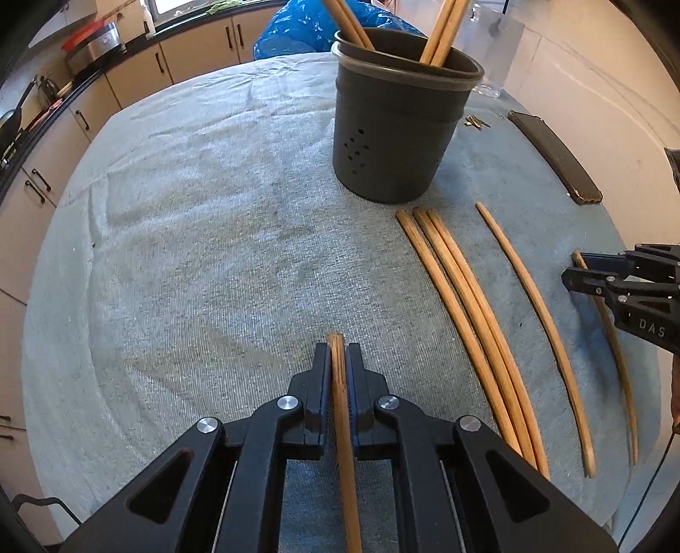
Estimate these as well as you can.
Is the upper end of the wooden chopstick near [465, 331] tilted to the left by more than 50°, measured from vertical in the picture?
No
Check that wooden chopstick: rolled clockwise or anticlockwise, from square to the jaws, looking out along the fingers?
Anticlockwise
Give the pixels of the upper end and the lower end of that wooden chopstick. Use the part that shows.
[398, 210] and [514, 457]
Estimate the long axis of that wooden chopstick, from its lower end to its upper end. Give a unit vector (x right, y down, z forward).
(-0.37, -0.85, 0.38)
